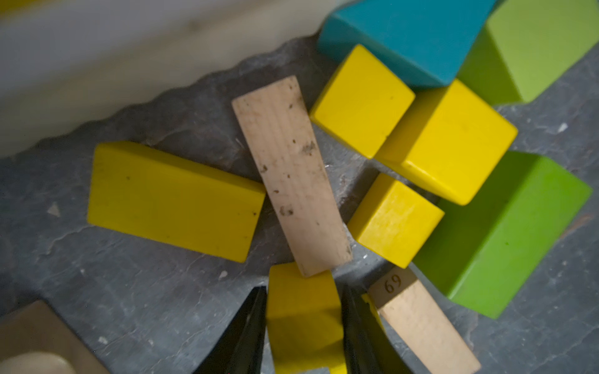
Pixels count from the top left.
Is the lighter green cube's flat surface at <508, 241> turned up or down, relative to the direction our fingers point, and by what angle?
Up by 12 degrees

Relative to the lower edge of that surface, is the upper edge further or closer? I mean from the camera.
Closer

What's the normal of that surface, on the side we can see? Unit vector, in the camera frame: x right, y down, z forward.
x=0.05, y=0.27, z=-0.96

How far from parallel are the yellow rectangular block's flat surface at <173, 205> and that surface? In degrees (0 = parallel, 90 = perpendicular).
1 degree

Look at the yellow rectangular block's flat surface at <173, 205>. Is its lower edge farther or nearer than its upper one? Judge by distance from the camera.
Farther

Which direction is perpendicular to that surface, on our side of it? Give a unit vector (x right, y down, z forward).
x=0.07, y=0.26, z=-0.96

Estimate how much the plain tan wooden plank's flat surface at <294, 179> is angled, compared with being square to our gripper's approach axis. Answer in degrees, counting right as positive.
3

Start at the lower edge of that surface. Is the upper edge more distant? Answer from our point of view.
Nope

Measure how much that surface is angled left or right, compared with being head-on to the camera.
Right by 1 degree

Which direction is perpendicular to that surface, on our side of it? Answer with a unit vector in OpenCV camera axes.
x=0.04, y=0.28, z=-0.96

